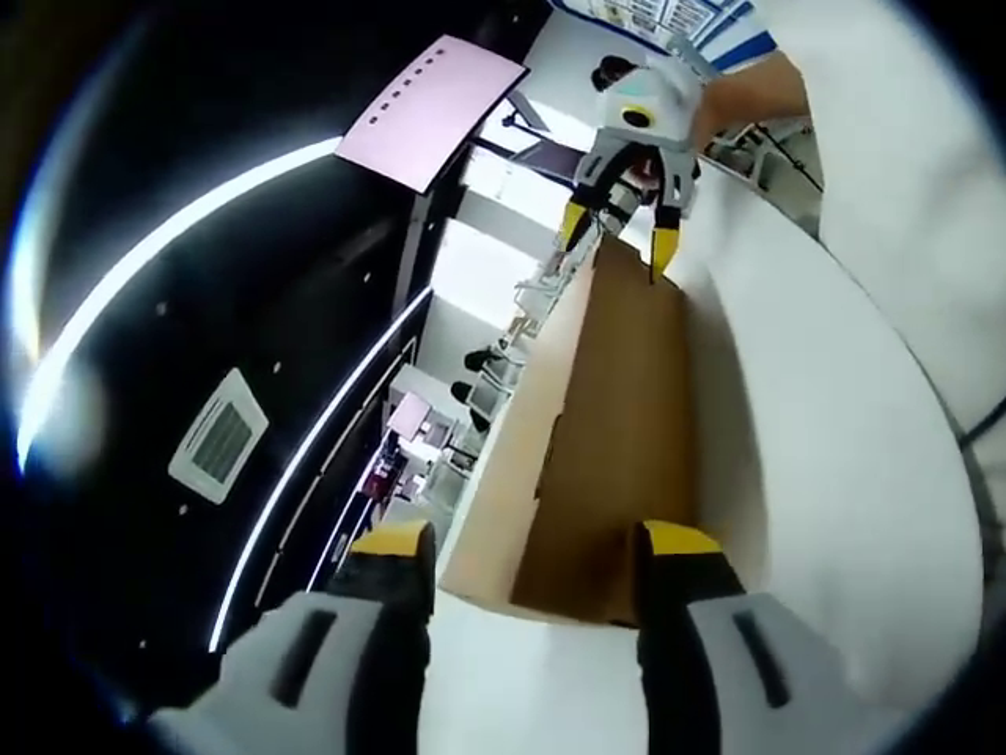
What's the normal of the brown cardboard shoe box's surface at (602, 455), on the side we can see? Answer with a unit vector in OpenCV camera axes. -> x=0.40, y=-0.49, z=-0.77
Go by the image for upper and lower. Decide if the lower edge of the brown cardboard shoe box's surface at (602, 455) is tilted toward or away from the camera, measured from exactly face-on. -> Toward the camera.
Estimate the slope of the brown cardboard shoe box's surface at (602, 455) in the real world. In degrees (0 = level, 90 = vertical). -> 85 deg.
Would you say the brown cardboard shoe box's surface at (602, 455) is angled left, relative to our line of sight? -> No.
